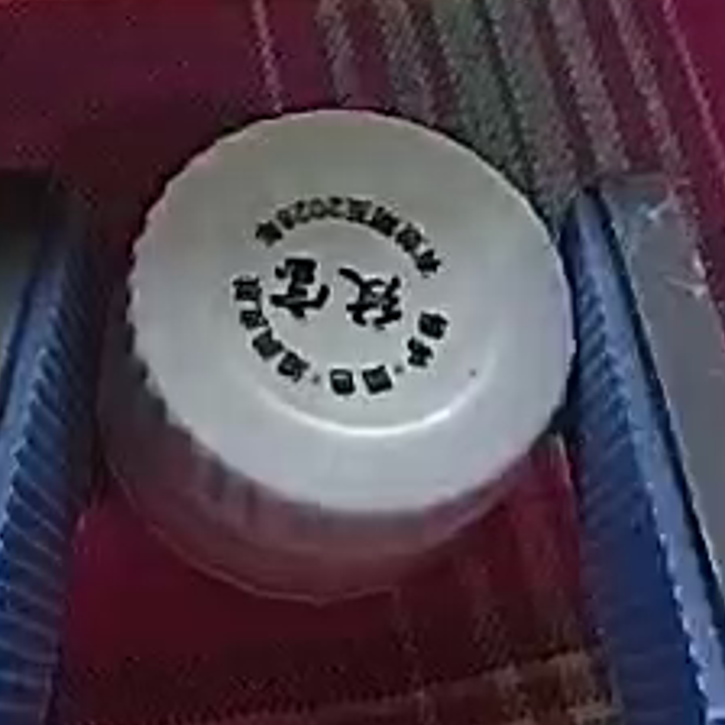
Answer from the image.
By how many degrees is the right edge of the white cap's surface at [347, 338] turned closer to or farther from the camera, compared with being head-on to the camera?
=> 7° farther
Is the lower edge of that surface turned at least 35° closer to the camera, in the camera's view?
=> No
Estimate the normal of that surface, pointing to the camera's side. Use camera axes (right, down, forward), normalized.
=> [0.13, -0.30, -0.94]
